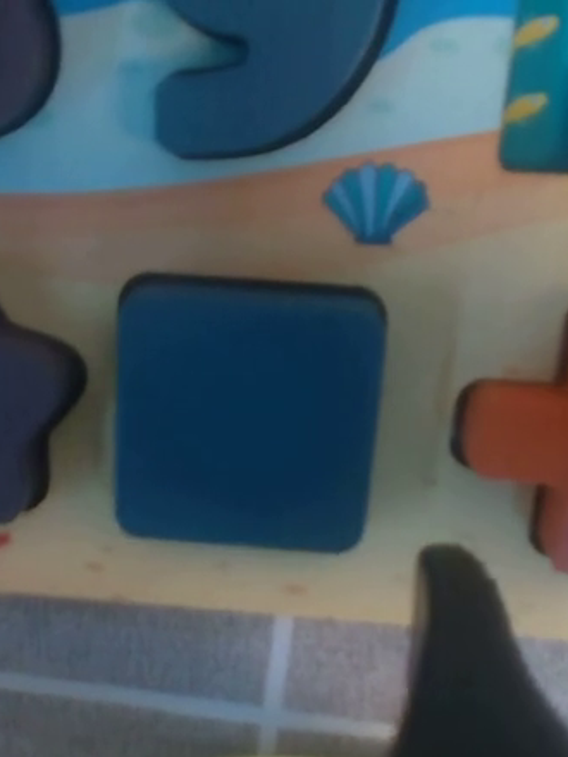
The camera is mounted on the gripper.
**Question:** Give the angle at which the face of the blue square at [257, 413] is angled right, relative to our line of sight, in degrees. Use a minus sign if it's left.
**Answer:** -3

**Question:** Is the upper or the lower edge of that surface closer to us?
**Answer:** Upper.

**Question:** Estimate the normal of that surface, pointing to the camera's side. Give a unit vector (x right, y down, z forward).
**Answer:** [-0.03, 0.22, -0.98]

